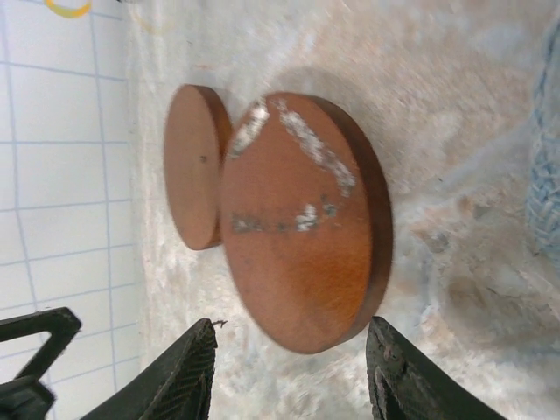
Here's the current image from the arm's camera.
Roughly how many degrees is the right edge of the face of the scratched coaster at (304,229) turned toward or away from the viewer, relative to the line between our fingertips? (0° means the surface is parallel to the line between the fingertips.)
Toward by 54°.
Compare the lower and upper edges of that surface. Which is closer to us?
Upper.
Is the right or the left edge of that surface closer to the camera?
Right.
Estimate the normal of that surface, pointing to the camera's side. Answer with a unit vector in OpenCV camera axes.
[-0.82, 0.10, -0.56]
